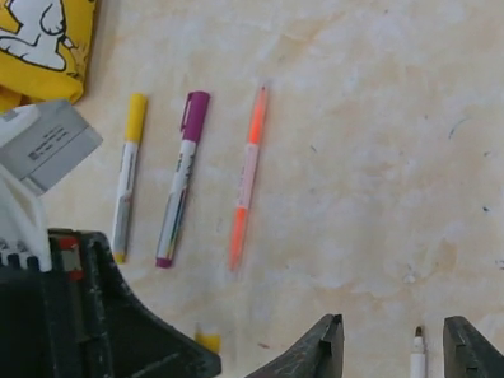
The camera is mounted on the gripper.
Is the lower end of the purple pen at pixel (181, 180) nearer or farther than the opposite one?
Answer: nearer
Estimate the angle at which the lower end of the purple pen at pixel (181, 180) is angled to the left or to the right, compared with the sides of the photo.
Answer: 12° left
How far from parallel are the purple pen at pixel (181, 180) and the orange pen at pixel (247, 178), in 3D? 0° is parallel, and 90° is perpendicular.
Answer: 2°
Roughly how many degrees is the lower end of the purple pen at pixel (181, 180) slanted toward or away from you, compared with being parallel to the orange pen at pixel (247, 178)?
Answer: 1° away
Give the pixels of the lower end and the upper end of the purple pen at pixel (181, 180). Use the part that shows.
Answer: (162, 267) and (200, 90)
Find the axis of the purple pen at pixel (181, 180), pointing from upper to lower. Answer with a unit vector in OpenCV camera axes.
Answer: [-0.20, 0.96, -0.21]
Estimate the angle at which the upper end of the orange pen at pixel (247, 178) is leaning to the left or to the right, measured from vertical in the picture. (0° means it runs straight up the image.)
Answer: 9° right
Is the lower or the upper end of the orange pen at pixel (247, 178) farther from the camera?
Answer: upper
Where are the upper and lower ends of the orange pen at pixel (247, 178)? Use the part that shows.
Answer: (263, 82) and (232, 270)
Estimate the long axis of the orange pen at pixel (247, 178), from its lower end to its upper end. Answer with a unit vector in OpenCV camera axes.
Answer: [0.17, -0.96, 0.23]
